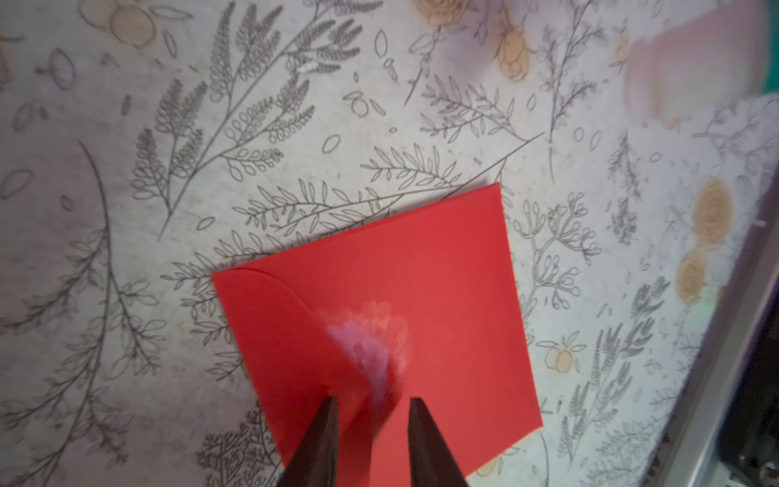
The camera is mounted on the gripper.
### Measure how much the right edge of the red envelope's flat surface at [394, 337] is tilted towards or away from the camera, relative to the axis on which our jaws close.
18° away from the camera

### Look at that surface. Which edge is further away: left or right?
the right edge

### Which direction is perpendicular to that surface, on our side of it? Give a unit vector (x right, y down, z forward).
x=0.33, y=0.02, z=-0.94

